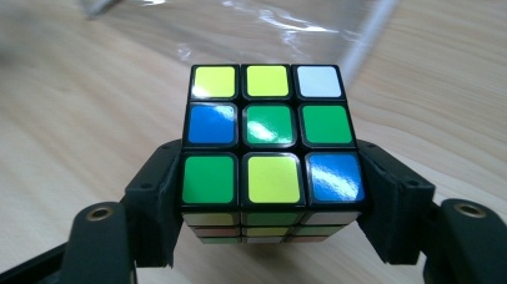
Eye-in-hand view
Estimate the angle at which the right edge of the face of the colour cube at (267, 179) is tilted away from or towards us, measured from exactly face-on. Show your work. Normal (right, down, forward): [0.04, -0.47, -0.88]
Result: 5 degrees away
